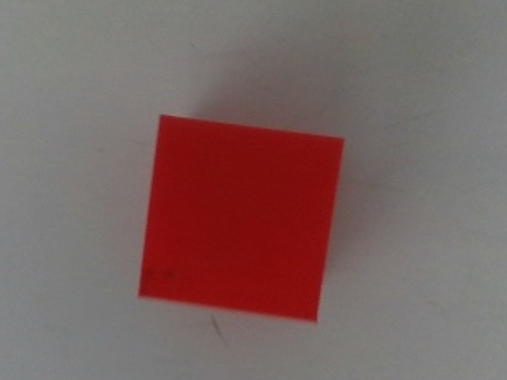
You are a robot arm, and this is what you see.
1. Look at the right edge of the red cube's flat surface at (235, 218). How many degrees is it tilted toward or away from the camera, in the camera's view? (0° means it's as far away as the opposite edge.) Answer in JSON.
{"direction": "toward", "degrees": 2}
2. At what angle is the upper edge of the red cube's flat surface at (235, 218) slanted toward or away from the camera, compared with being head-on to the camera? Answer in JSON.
{"direction": "toward", "degrees": 2}
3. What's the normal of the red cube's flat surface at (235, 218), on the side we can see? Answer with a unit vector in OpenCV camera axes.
x=0.00, y=-0.01, z=-1.00
